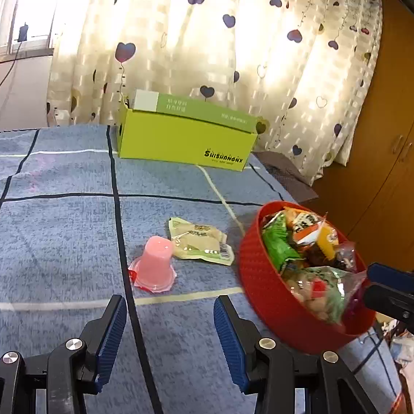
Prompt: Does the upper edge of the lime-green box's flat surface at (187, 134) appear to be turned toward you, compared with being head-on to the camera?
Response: yes

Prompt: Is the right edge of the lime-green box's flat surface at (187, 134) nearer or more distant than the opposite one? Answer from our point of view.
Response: more distant

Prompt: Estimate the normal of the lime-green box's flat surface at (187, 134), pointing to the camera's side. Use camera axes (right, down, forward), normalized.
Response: x=0.35, y=0.61, z=-0.71

